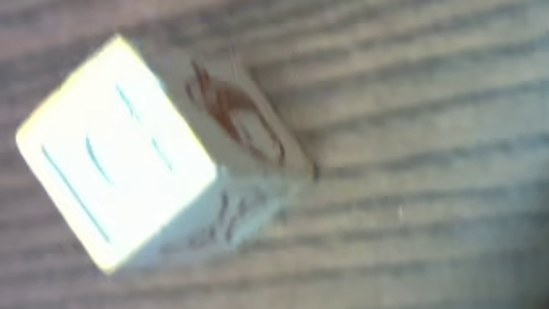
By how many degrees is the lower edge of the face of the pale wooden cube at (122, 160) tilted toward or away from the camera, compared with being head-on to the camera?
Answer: Toward by 2°
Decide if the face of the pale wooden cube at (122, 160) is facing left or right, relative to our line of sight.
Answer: Left
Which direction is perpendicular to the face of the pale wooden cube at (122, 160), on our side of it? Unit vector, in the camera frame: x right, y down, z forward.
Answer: [-0.57, -0.04, -0.82]
